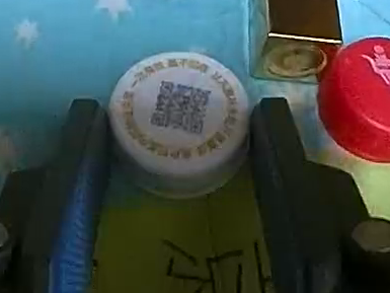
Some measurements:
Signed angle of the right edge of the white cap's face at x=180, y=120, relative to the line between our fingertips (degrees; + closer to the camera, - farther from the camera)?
-7
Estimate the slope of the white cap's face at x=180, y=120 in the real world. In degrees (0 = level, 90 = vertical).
7°
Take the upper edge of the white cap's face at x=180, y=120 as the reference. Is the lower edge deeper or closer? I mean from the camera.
closer
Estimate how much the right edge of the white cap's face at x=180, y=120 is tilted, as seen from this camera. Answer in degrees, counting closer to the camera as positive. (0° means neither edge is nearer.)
-8
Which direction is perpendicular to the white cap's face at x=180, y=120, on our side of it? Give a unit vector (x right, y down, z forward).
x=0.16, y=-0.33, z=-0.93
